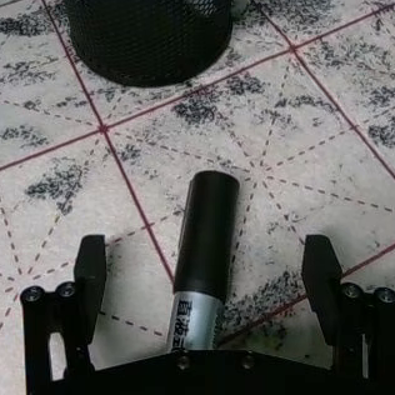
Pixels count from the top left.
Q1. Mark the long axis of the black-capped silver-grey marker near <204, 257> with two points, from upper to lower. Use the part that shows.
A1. <215, 171> and <192, 353>

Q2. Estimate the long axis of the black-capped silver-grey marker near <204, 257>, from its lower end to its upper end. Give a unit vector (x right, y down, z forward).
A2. [0.13, -0.92, 0.36]

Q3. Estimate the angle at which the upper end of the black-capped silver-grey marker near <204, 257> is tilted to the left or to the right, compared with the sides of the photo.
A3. 7° right.

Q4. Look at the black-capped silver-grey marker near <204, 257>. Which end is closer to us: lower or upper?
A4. Lower.

